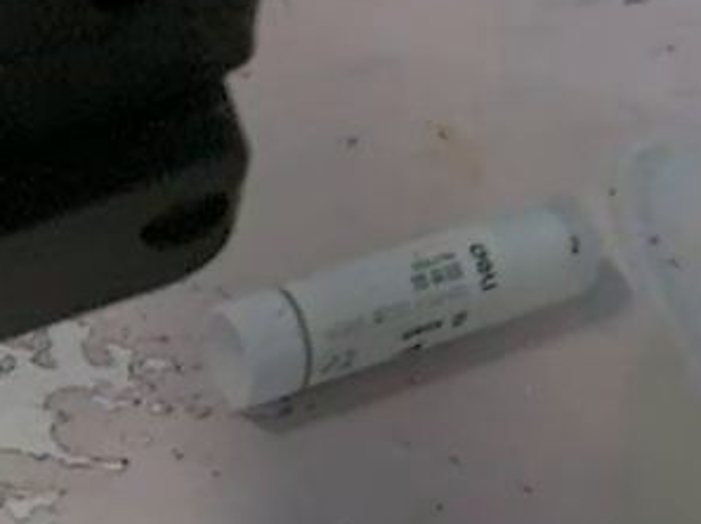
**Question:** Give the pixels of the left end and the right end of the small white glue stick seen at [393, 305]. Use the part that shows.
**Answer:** [212, 370] and [590, 235]

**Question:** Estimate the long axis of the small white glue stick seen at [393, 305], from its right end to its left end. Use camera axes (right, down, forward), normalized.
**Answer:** (-0.86, 0.27, -0.44)

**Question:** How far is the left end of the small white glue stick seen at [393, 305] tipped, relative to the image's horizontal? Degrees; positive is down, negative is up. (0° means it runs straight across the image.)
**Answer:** 20

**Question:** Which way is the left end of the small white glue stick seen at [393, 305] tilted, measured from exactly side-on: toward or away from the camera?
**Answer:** toward the camera

